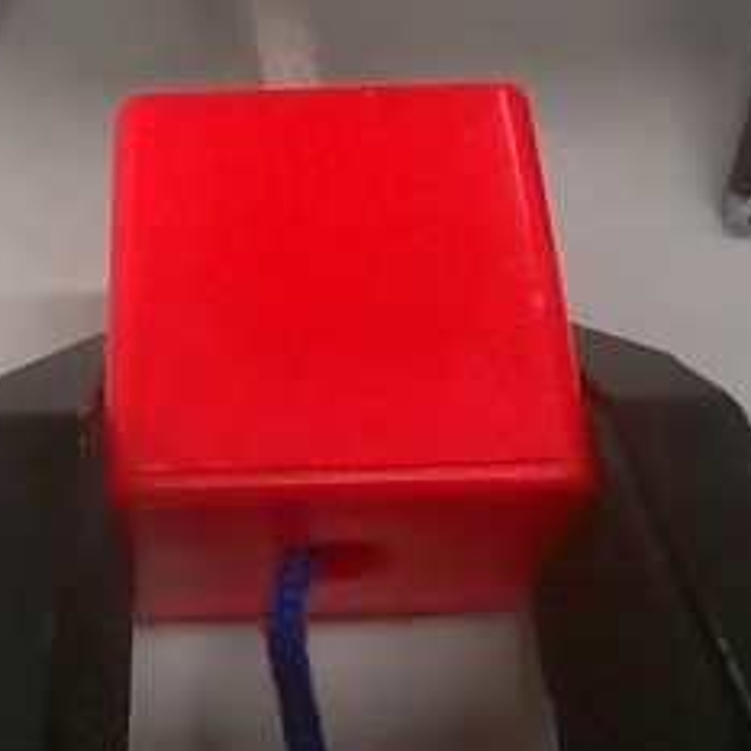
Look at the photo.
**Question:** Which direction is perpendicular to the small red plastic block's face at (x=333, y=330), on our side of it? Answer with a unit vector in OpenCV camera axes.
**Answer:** [0.06, -0.39, -0.92]

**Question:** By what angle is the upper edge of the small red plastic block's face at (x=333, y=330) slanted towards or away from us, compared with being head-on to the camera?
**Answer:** 25° away from us

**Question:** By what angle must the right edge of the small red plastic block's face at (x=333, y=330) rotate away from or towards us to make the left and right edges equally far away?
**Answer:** turn it 2° towards us

